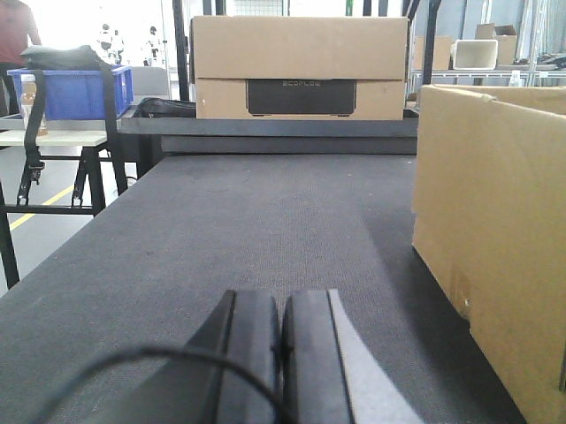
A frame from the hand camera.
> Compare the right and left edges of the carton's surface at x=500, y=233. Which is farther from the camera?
the left edge
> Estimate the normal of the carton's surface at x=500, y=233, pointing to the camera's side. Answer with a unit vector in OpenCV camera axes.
[-1.00, 0.04, 0.03]
